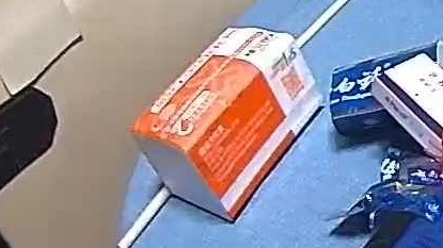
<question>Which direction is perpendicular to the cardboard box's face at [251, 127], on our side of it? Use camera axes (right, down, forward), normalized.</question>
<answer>x=0.58, y=0.14, z=-0.80</answer>
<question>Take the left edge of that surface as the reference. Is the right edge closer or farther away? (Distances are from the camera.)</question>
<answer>farther away</answer>
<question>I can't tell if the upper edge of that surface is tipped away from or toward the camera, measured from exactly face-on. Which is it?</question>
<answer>toward</answer>
